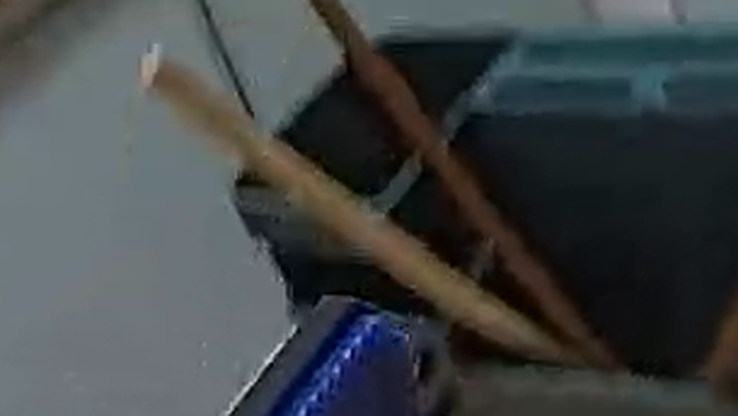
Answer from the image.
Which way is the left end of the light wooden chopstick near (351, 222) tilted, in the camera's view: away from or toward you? toward
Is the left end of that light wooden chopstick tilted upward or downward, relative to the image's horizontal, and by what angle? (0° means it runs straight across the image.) 36° up
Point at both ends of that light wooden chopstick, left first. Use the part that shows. (144, 61) and (568, 372)
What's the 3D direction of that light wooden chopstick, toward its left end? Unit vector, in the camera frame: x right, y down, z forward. (-0.73, -0.52, -0.45)
